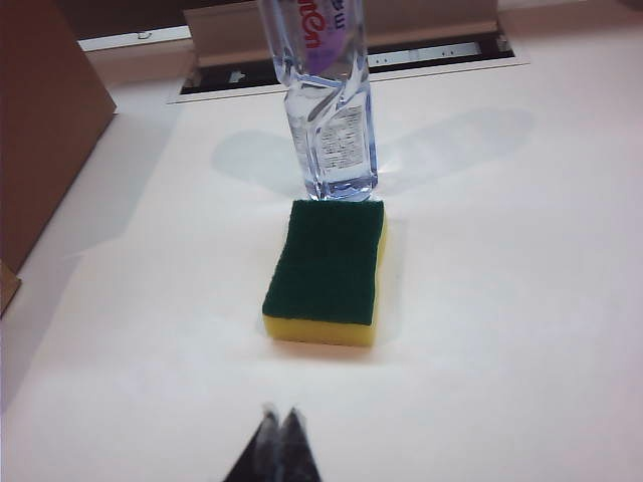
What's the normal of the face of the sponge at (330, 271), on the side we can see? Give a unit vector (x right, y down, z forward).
[-0.13, -0.63, -0.77]

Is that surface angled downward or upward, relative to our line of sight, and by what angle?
Upward by 35°.

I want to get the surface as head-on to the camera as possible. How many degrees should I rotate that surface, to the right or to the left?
Turn it to the right by 8°.

